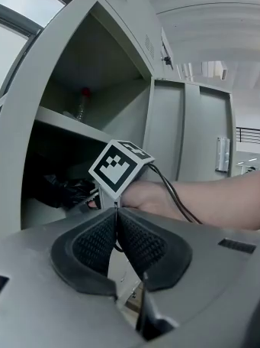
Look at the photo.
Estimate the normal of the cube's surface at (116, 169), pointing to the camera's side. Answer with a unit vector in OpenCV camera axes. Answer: x=-0.22, y=-0.07, z=-0.97
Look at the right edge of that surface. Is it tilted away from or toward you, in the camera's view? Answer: toward
